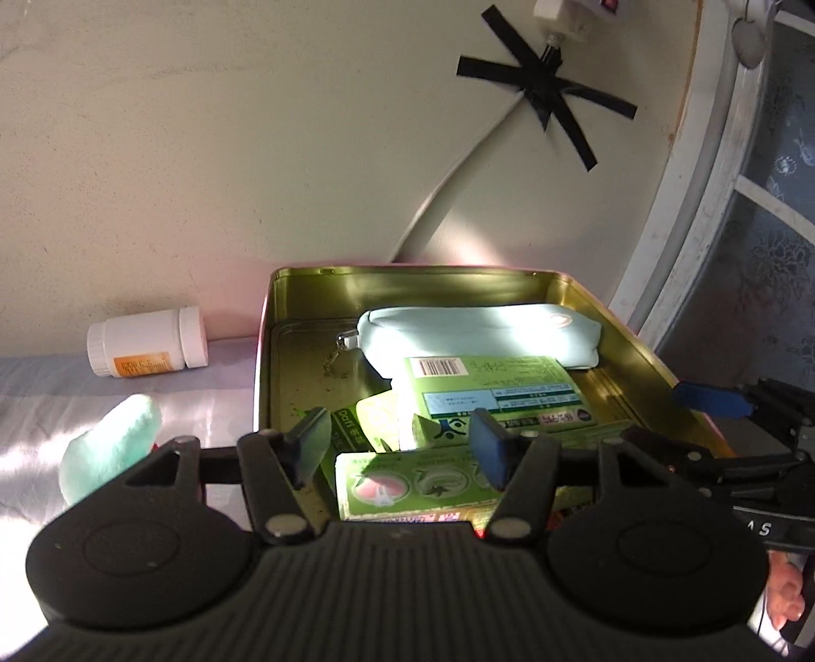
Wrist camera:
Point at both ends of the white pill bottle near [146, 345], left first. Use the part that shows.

[87, 356] and [206, 334]

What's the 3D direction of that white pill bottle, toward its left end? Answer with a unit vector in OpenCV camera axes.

[-0.88, 0.16, -0.45]

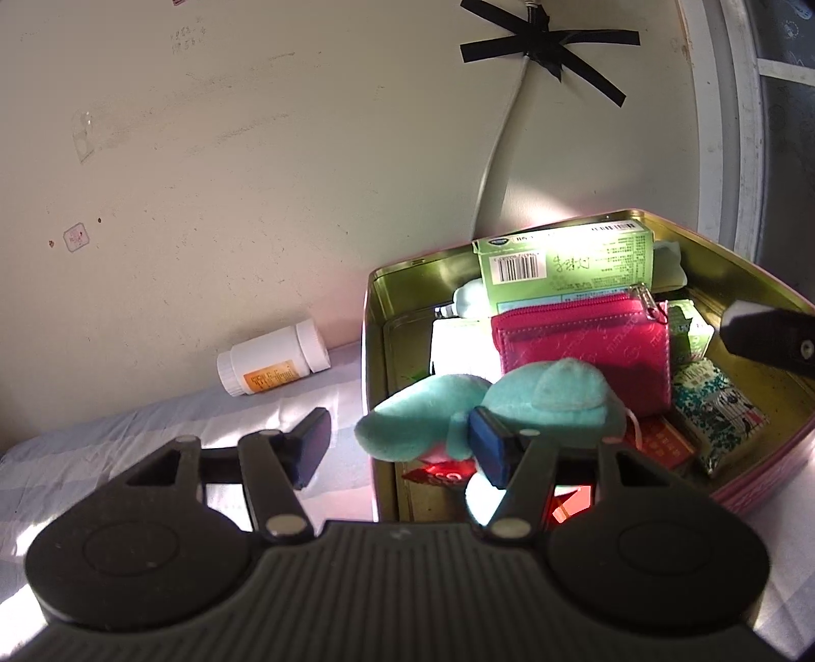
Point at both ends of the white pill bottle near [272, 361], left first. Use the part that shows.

[220, 380] and [324, 342]

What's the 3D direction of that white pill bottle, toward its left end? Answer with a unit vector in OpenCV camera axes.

[-0.93, 0.34, -0.15]

